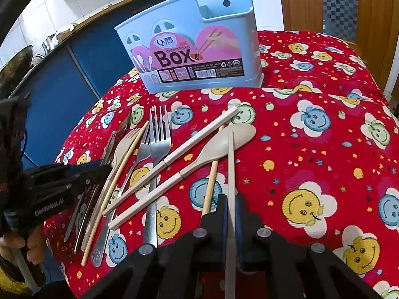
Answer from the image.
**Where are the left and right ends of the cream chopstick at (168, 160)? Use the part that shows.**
(103, 215) and (237, 109)

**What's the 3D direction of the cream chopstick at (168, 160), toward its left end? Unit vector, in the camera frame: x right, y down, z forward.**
(-0.79, 0.60, -0.09)

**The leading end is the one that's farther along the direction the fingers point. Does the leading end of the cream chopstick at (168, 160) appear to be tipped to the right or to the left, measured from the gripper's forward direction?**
right

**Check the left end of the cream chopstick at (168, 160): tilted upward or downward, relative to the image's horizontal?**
down

